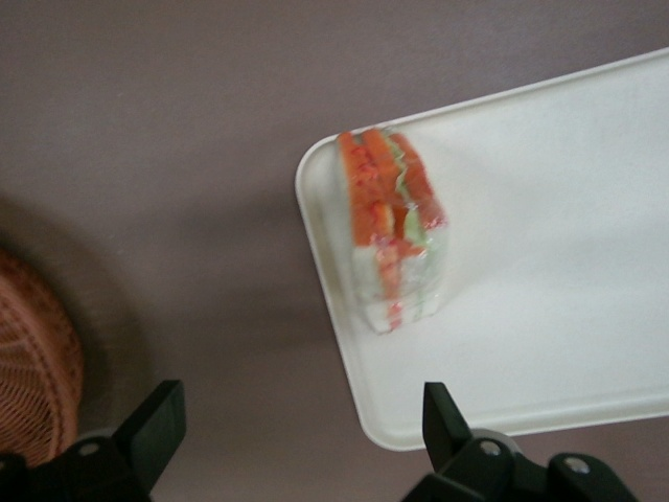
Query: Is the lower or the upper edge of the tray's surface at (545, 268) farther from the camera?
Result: Lower.
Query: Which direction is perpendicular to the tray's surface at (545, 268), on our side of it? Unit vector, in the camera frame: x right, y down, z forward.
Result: [-0.10, 0.28, -0.96]
